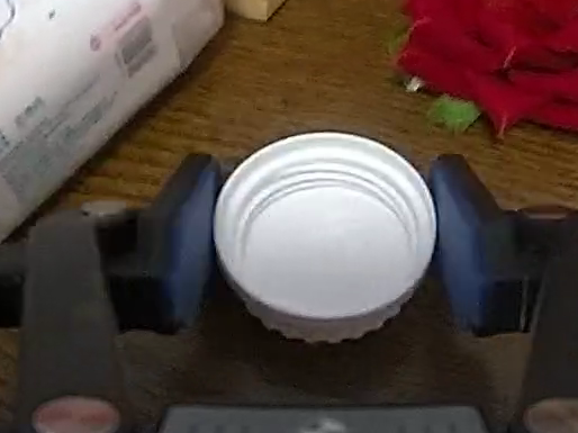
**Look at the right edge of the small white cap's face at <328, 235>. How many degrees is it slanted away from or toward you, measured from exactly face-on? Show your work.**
Normal (right, down, forward): [-0.04, -0.44, -0.90]
Result: 0 degrees

